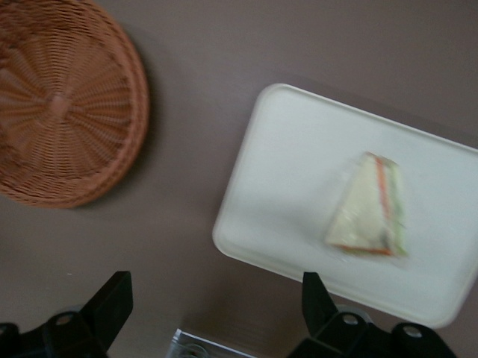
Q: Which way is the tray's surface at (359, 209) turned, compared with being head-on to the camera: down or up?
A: down
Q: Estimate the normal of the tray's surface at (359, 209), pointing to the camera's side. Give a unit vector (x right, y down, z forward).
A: x=-0.10, y=0.12, z=-0.99
